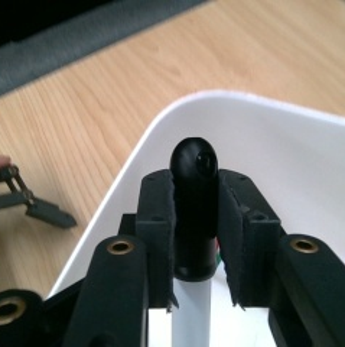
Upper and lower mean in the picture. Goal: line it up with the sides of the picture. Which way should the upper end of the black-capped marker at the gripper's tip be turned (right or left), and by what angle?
0°
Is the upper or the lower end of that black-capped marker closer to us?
Upper
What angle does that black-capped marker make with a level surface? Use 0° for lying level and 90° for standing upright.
37°
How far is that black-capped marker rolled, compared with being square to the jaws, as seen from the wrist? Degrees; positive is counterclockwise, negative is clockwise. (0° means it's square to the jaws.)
1
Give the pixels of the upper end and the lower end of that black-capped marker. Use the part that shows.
(x=196, y=138) and (x=196, y=281)
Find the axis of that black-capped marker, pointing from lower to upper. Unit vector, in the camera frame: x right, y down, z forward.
[-0.01, -0.99, -0.17]
